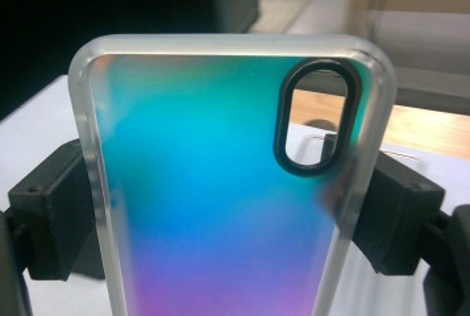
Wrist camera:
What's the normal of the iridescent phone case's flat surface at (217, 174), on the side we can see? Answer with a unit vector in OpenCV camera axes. x=0.09, y=0.40, z=-0.91
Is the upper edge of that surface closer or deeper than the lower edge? Closer.
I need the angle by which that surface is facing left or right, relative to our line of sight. Right by 2°.
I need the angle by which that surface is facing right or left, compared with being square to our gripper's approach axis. Left by 3°.
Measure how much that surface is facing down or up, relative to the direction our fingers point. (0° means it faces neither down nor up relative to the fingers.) Down by 6°.
